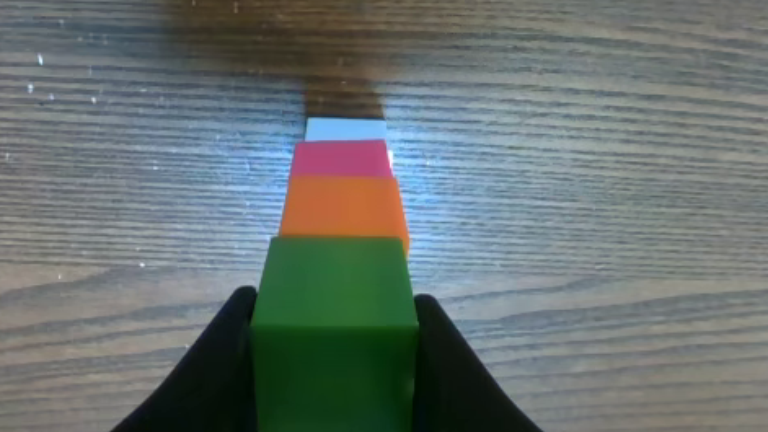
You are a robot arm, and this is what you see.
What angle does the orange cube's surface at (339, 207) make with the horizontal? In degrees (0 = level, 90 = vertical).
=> 88°
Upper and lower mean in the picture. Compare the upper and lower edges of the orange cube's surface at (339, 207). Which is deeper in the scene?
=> Upper
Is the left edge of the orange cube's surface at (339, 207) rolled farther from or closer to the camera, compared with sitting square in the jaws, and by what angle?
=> 2° farther
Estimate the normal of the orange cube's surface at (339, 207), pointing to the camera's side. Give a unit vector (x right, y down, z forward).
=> (0.02, -0.85, -0.52)
